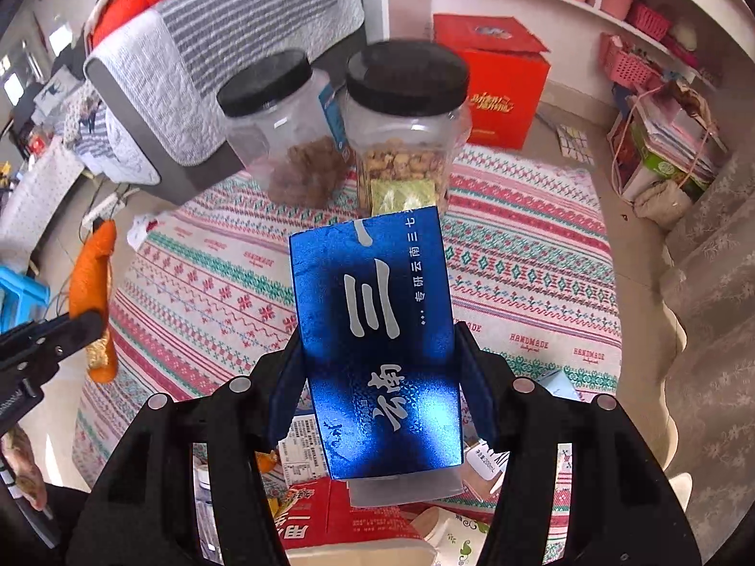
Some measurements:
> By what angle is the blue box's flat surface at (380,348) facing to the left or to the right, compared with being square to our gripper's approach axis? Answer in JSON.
{"direction": "left", "degrees": 1}
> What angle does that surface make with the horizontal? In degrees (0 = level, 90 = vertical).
18 degrees
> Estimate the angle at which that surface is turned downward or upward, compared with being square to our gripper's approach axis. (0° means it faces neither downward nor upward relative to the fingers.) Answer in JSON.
{"direction": "up", "degrees": 24}
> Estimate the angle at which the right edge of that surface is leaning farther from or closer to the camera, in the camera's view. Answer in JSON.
{"direction": "closer", "degrees": 2}
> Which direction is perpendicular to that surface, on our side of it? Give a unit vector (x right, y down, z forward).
[-0.04, -0.07, -1.00]
